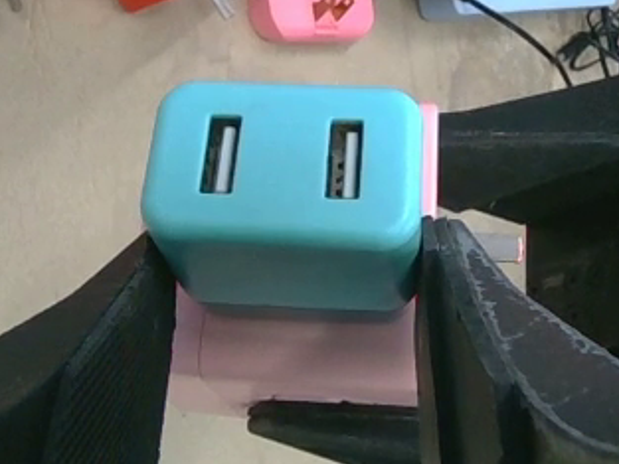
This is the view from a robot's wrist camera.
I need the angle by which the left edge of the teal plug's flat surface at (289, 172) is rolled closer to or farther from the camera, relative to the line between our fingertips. farther from the camera by 1 deg
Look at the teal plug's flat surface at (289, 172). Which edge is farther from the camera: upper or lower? the upper edge
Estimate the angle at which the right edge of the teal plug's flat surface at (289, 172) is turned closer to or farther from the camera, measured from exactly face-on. closer to the camera by 4 deg
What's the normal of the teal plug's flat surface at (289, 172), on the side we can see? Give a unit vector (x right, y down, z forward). [-0.04, -0.25, -0.97]
